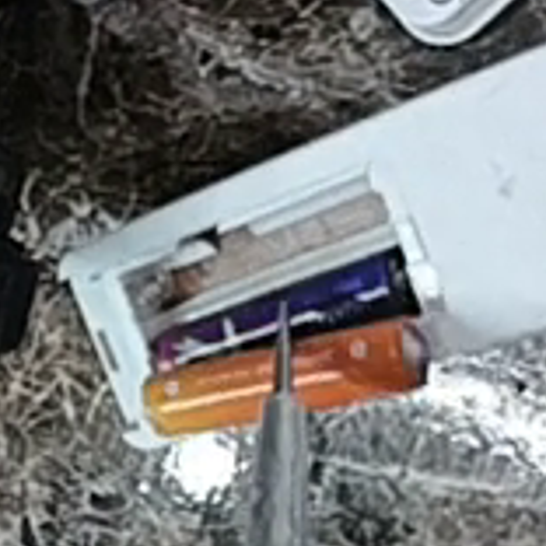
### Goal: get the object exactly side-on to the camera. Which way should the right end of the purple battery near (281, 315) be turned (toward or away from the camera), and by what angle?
Turn it 30 deg away from the camera

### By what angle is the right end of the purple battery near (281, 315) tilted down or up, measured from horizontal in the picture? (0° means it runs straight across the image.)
16 deg up

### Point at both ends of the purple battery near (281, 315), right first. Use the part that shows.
(410, 278) and (151, 352)

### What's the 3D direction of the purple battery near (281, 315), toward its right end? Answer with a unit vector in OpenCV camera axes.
x=0.83, y=-0.26, z=-0.49

